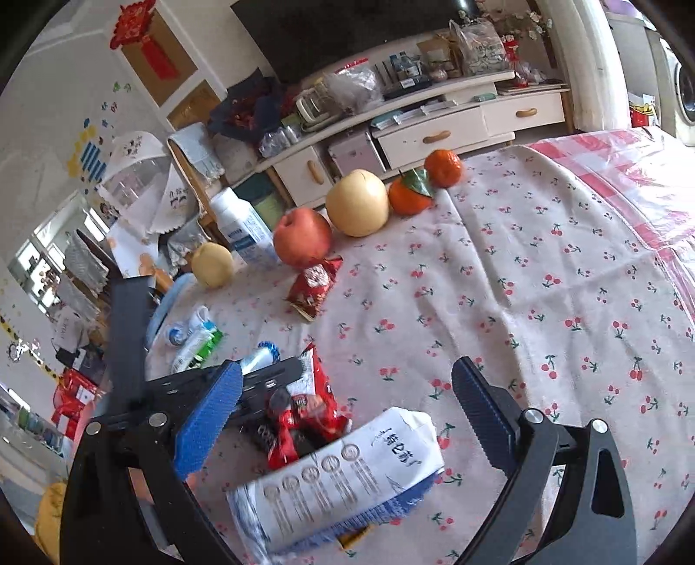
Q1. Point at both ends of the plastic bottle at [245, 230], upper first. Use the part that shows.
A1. [219, 192] and [272, 267]

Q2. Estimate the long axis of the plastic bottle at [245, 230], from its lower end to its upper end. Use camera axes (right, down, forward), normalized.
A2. [-0.43, -0.72, -0.55]

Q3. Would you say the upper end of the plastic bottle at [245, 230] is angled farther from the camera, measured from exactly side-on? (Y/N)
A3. N

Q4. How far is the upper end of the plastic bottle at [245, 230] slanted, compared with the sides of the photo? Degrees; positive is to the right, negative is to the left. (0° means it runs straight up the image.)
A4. -35

